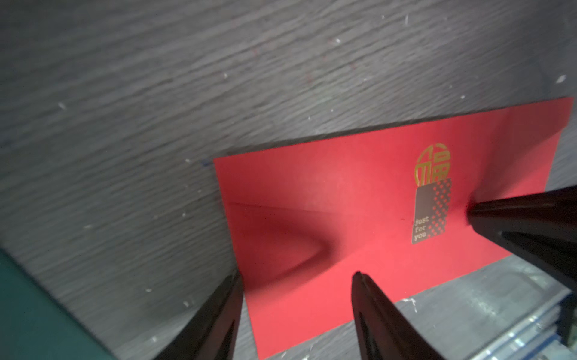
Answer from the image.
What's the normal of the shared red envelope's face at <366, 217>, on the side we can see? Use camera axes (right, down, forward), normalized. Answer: [0.25, 0.31, -0.92]
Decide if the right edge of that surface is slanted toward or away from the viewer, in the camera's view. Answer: away from the viewer
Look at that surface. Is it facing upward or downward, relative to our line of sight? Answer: downward
